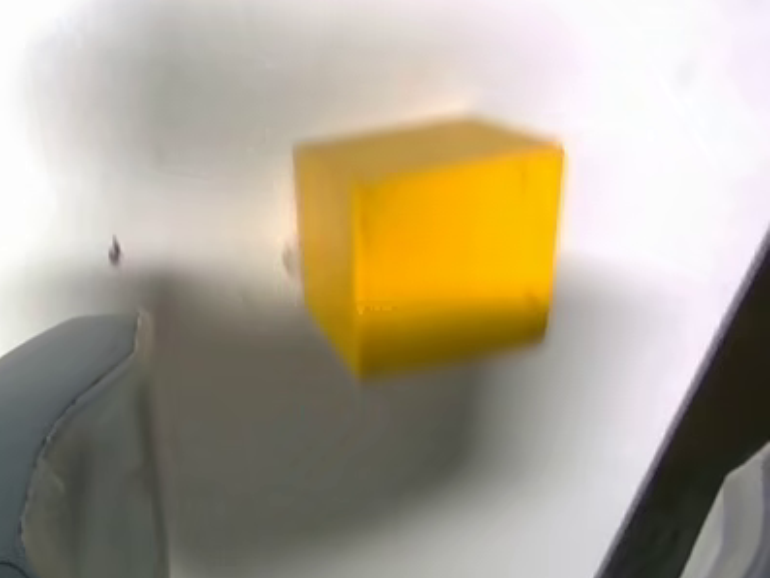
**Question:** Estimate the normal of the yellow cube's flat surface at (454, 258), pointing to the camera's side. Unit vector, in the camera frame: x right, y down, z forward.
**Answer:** x=0.36, y=0.31, z=-0.88

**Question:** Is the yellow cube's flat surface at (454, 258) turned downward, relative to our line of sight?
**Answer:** yes

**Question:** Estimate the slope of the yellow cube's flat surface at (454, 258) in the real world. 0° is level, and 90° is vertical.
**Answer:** 2°

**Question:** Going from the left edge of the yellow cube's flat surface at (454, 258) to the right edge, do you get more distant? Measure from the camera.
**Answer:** yes

